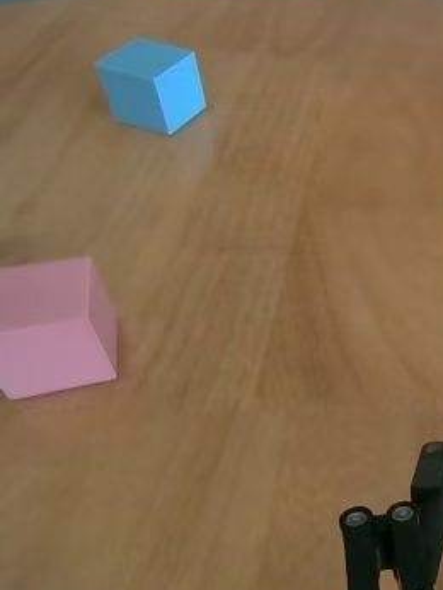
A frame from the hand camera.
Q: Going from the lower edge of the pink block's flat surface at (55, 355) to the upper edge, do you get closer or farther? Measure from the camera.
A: Closer
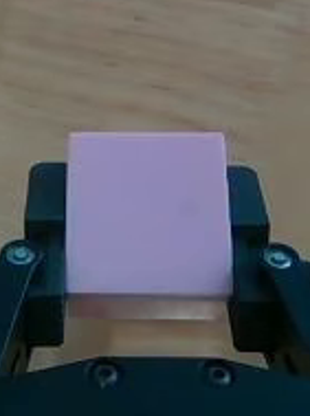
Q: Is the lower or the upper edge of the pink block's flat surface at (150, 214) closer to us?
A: Lower
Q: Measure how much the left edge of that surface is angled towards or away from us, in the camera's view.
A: 0 deg
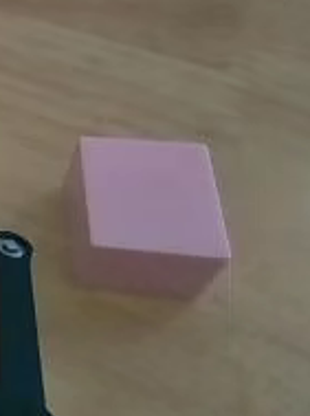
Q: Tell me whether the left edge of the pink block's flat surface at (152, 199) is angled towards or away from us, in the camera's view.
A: Towards
